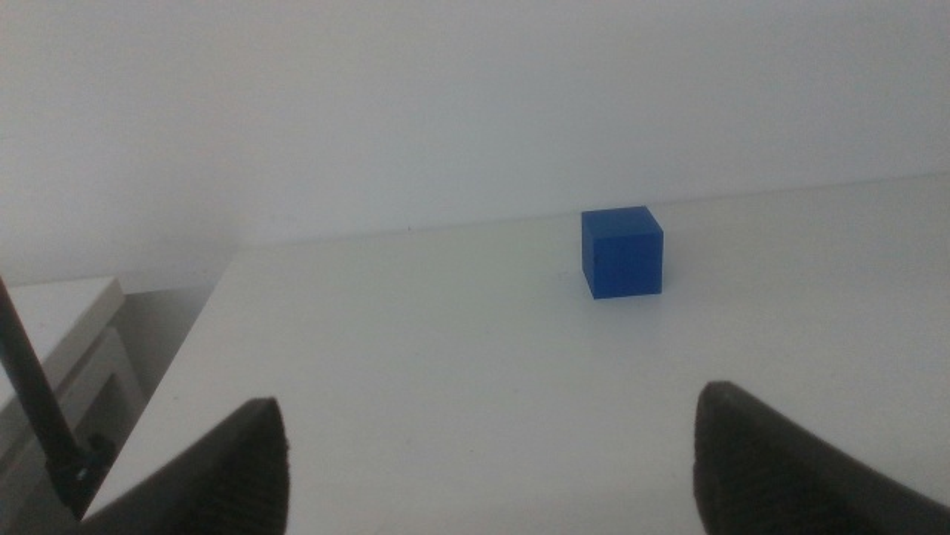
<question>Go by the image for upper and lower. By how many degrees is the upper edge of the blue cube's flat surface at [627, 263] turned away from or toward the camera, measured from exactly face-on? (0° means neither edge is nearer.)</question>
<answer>29° toward</answer>
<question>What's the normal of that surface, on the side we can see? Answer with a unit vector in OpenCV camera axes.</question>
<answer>(-0.01, 0.47, -0.88)</answer>
